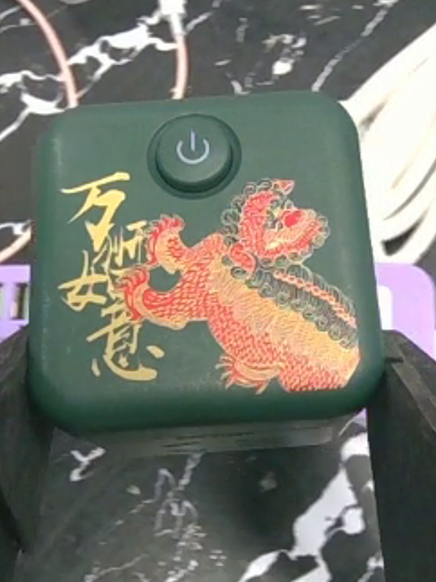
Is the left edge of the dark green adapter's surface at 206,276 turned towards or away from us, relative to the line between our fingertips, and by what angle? 1° away
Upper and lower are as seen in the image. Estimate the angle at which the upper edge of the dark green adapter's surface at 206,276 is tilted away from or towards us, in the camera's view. 17° away
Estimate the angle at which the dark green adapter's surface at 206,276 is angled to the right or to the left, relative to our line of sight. 4° left
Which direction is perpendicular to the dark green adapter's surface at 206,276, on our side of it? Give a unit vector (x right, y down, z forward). (-0.06, -0.27, -0.96)
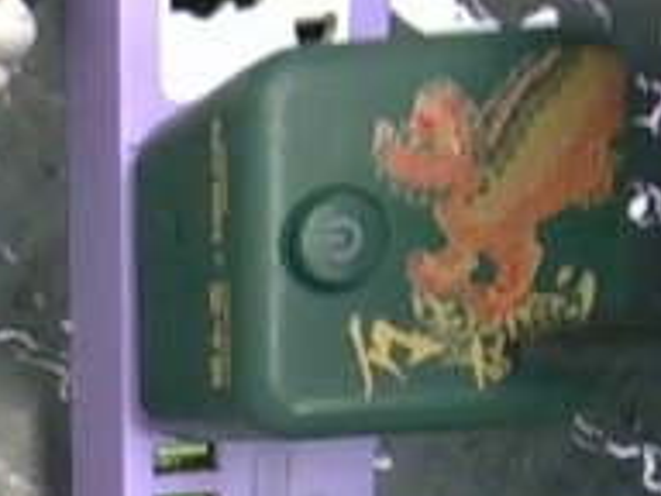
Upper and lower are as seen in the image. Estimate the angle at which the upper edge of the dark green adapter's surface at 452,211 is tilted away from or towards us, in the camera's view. 7° away
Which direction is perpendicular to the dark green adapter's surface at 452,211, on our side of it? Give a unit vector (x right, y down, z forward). (0.37, -0.09, -0.92)
